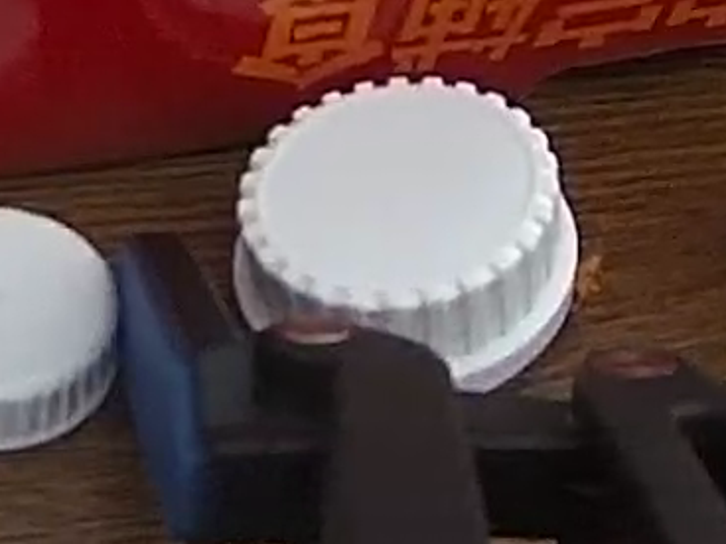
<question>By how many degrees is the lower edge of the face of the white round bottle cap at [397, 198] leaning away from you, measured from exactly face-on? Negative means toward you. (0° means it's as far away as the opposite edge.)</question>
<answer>-41</answer>
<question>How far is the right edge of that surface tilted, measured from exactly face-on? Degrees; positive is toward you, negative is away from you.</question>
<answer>4</answer>
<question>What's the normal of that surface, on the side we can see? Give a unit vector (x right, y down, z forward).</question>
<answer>[-0.06, -0.61, -0.79]</answer>
